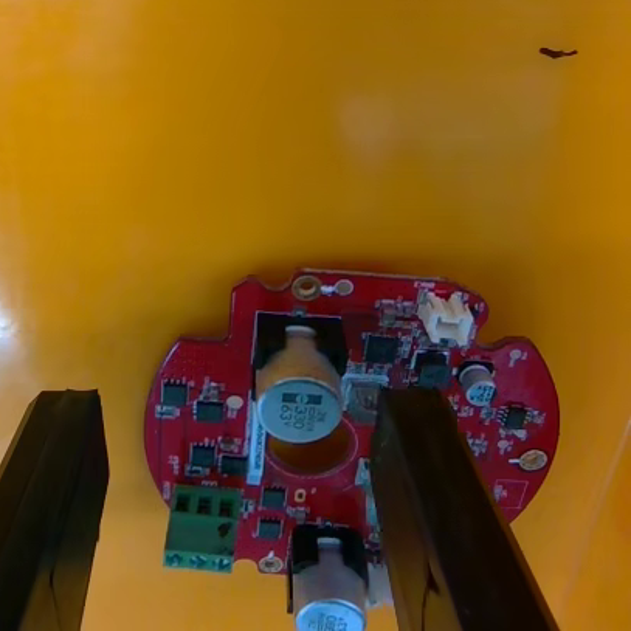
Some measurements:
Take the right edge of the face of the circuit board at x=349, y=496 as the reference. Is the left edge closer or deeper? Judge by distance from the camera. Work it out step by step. Normal (right, down, forward): [0.08, 0.61, -0.79]
Result: closer
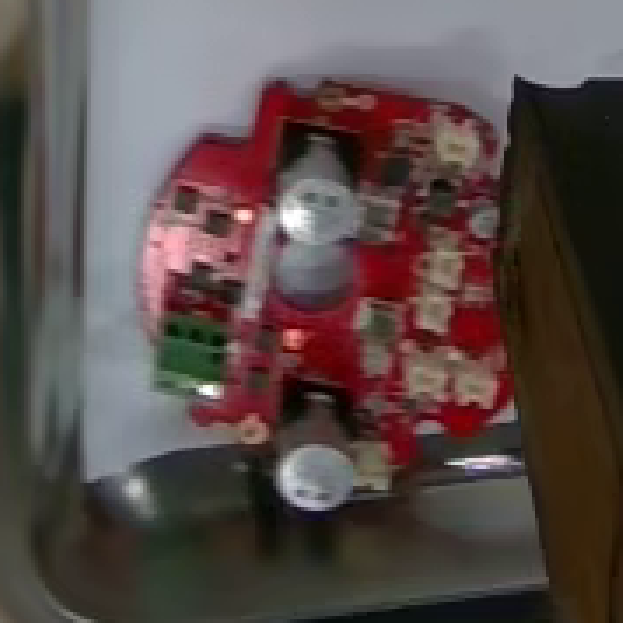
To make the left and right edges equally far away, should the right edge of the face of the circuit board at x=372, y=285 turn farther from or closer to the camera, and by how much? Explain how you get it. Normal (right, down, forward): [0.04, 0.63, -0.77]
Result: turn it 6° closer to the camera
